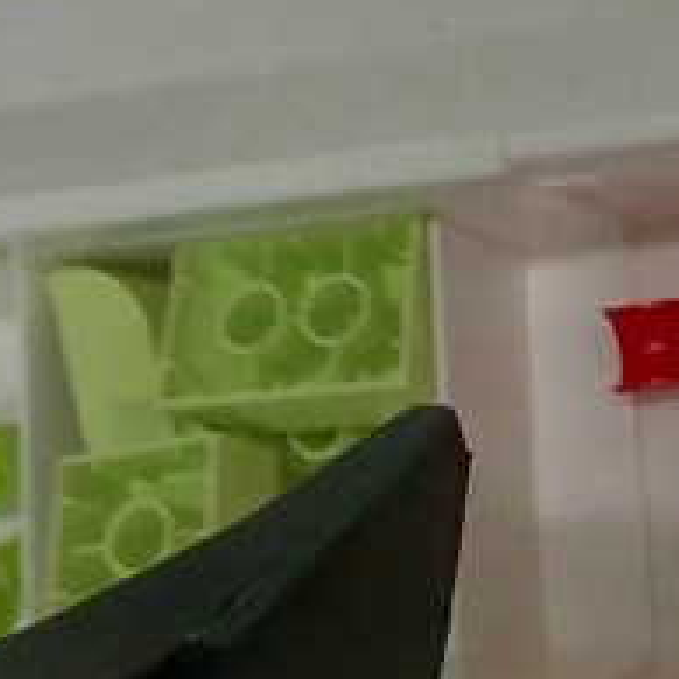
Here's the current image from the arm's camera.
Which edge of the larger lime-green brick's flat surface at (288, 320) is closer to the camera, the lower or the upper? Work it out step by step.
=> Normal (right, down, forward): x=-0.46, y=-0.24, z=-0.85
Result: the lower edge
